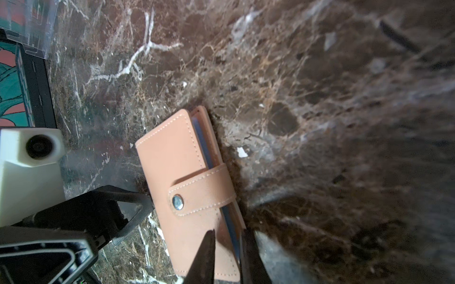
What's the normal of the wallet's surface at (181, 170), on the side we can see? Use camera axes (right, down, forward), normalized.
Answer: (-0.51, 0.08, -0.86)
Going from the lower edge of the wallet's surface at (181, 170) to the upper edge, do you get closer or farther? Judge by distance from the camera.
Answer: Closer.
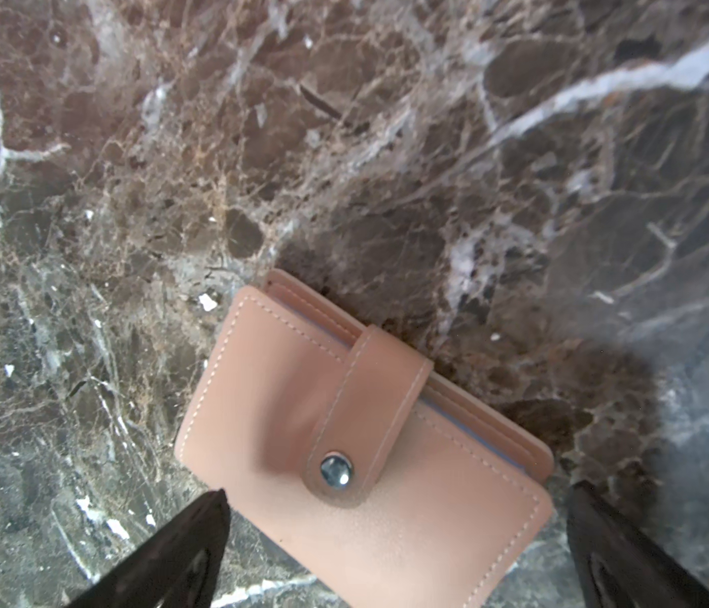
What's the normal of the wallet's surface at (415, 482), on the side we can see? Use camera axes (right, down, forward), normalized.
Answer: (-0.37, 0.11, -0.92)
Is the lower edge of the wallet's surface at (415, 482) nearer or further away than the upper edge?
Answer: Further away.
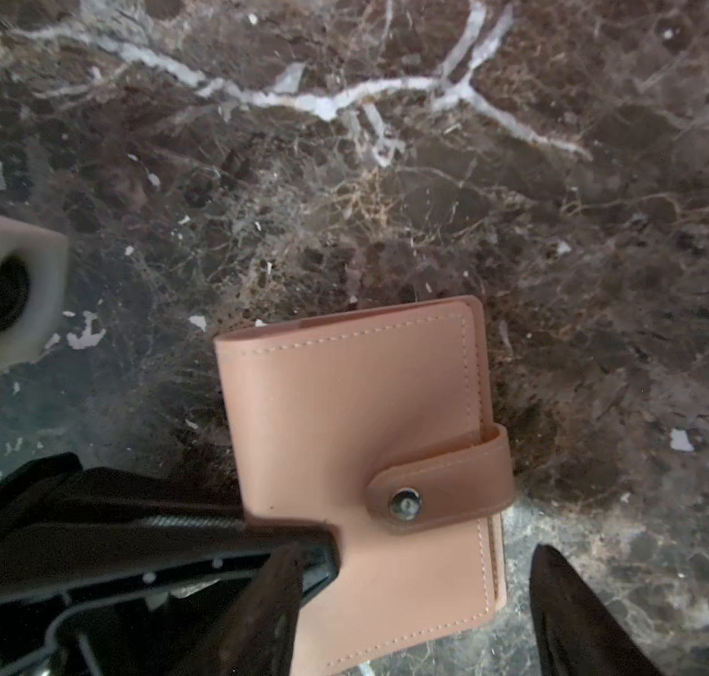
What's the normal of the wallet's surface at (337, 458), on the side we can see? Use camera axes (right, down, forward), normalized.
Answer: (-0.05, 0.19, -0.98)
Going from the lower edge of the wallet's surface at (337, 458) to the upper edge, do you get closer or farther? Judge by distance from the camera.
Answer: Closer.
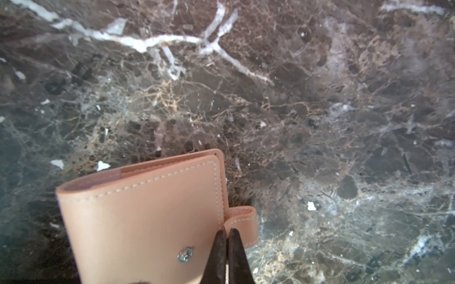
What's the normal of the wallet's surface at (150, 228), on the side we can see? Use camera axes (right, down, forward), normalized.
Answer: (0.42, 0.08, -0.90)
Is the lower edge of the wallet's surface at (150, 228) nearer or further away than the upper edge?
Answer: Further away.
